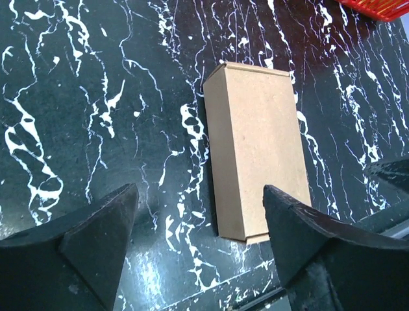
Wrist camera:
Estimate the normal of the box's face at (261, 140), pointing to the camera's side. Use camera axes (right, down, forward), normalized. (0.42, -0.19, -0.89)
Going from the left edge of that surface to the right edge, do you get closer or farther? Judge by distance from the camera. Farther
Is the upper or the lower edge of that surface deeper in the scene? The upper edge
